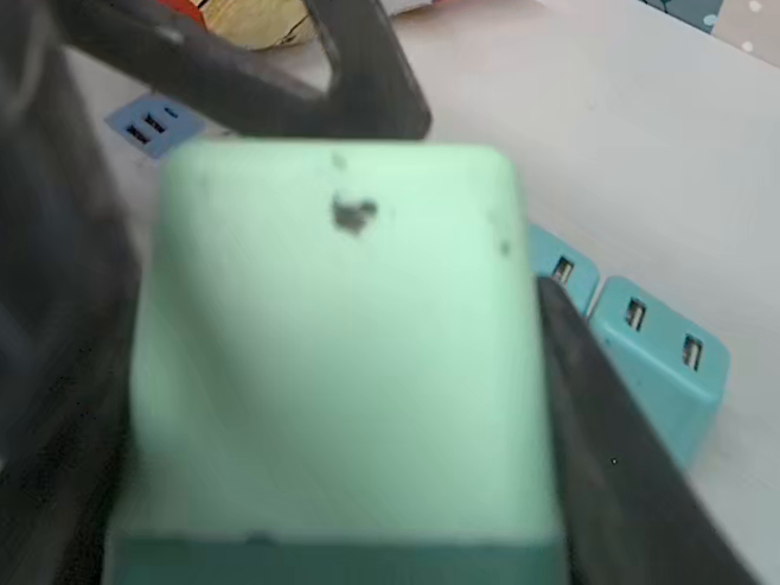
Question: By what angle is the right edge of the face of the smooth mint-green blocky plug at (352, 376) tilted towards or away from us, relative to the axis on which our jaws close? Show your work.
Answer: Normal (right, down, forward): (0.03, -0.12, -0.99)
Line between the fingertips: (1.00, -0.02, 0.07)
Result: towards by 2 deg

